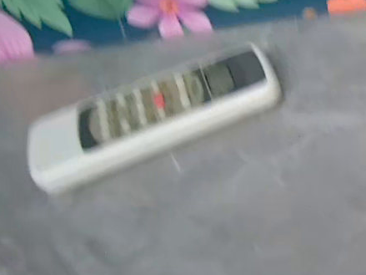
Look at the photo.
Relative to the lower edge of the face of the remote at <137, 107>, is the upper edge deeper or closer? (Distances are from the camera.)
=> deeper
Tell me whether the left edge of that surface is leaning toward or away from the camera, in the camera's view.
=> away
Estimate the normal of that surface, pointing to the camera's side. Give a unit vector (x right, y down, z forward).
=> (-0.40, -0.69, -0.61)
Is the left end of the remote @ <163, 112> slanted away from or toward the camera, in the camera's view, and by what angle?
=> away by 8 degrees
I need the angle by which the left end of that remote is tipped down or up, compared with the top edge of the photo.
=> down by 21 degrees
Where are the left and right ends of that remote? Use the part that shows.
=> <24, 166> and <275, 69>
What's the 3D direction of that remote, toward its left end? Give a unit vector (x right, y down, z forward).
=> (-0.91, 0.40, 0.12)
